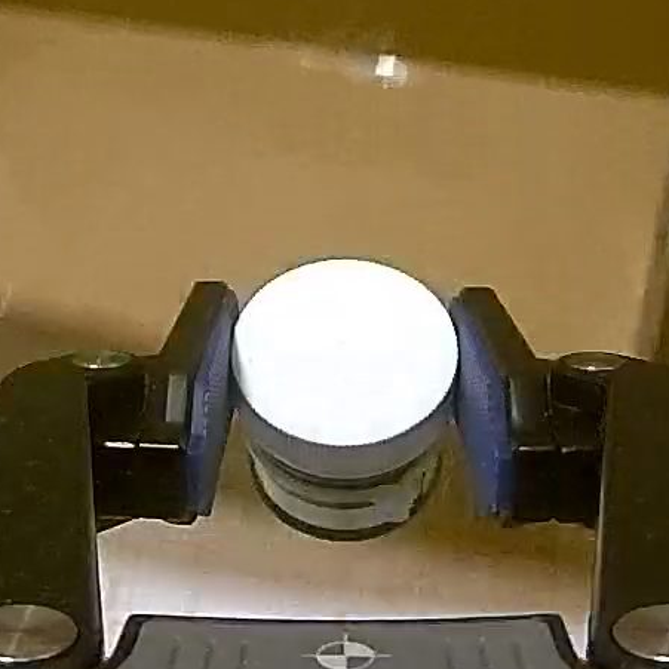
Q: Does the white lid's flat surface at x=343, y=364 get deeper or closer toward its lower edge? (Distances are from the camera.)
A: Closer
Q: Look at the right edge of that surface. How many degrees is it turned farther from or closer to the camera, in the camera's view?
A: Closer by 3 degrees
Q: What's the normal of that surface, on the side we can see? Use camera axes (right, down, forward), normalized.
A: x=-0.05, y=-0.60, z=-0.80
